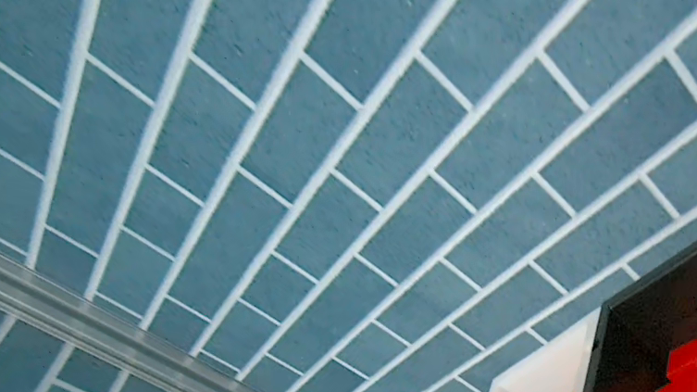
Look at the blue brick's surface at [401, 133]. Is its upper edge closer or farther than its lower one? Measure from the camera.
Closer
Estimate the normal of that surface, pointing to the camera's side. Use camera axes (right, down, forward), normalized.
(-0.40, 0.66, -0.64)
